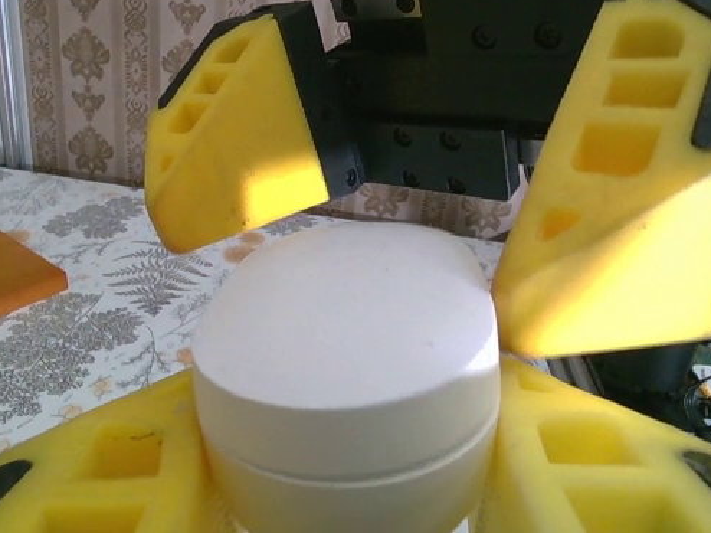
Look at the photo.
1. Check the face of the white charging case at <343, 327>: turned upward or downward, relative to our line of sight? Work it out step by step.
Normal (right, down, forward): (-0.07, -0.85, -0.53)
Result: Up.
